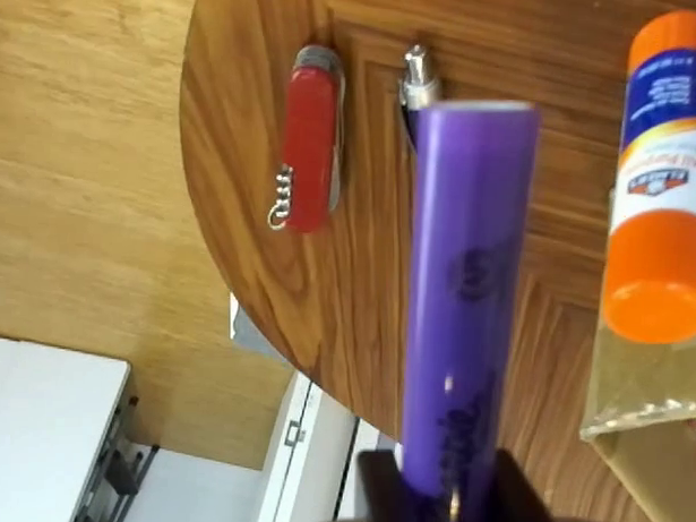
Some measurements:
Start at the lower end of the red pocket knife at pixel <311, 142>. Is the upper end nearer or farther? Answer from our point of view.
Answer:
nearer
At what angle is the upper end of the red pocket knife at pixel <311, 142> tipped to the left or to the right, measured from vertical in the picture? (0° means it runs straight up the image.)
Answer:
to the right by 7 deg
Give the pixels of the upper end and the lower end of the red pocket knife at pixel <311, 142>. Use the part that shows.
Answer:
<323, 45> and <299, 233>
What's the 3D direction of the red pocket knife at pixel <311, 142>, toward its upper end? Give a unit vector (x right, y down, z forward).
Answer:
(0.13, -0.60, -0.79)
